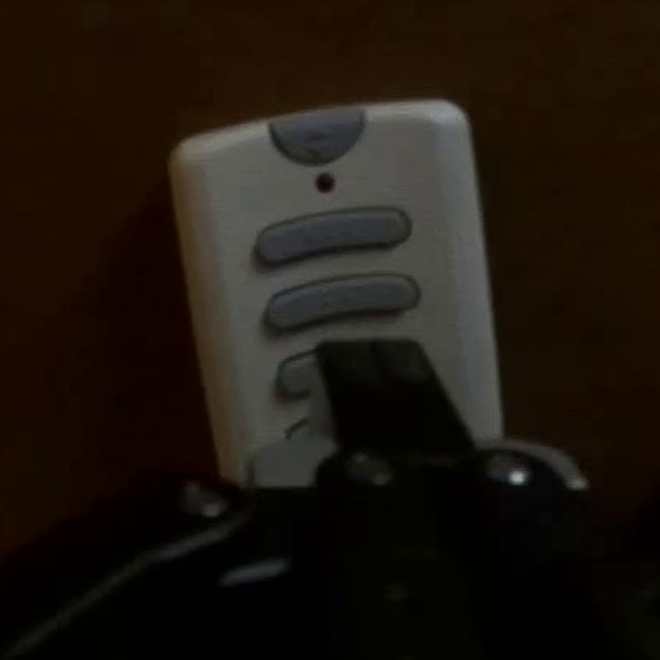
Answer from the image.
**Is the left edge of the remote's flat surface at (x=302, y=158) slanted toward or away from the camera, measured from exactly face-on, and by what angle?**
5 degrees toward

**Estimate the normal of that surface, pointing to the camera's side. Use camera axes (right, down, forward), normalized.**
[0.12, 0.10, -0.99]

